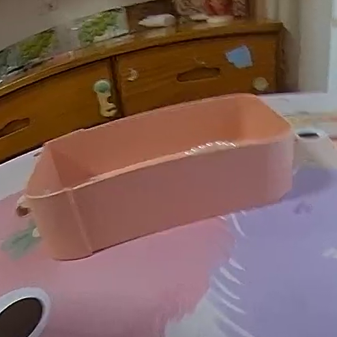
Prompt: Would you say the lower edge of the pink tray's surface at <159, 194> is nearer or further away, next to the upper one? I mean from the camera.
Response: Further away

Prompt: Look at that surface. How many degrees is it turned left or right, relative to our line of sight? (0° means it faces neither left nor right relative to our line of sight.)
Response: Right by 8°

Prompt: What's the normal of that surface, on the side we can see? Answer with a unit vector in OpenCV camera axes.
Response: x=0.13, y=0.39, z=-0.91

